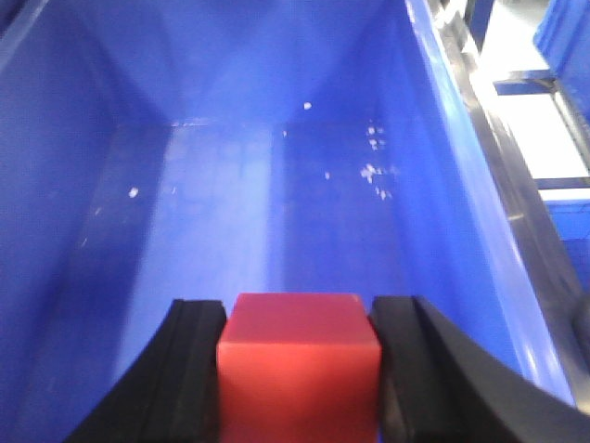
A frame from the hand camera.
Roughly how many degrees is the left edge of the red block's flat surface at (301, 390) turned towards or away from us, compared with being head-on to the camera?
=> Towards by 4 deg.
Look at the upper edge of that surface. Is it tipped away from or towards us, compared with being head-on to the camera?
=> Towards.
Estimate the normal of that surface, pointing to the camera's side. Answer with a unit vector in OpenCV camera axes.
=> [0.05, 0.23, -0.97]
